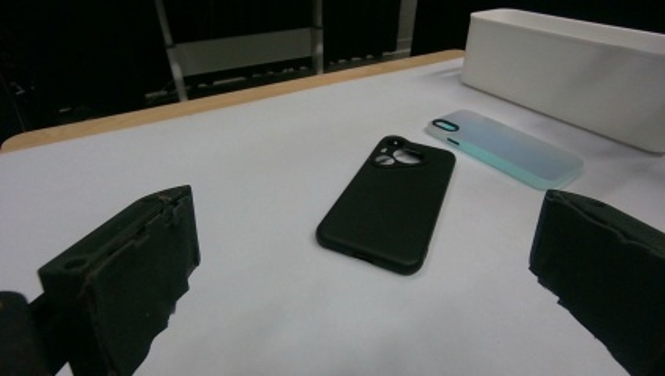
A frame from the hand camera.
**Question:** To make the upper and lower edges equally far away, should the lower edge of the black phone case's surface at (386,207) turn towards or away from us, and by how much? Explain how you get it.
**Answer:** Normal (right, down, forward): [0.03, -0.80, -0.60]
Result: turn it 50 degrees away from us

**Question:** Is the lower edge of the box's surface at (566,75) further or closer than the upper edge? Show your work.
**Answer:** Normal (right, down, forward): [-0.82, 0.38, -0.42]
Result: further

